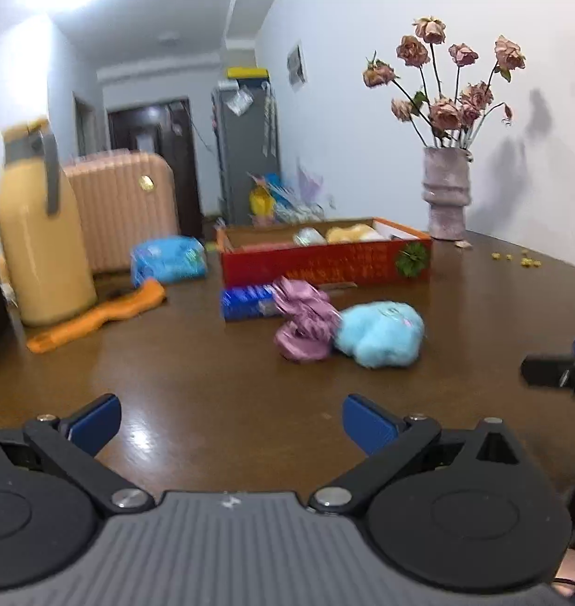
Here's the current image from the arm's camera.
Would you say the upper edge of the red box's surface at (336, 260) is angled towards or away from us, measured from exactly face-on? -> towards
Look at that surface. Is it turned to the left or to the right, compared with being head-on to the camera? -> right
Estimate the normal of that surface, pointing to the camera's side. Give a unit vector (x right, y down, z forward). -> [0.18, 0.40, -0.90]
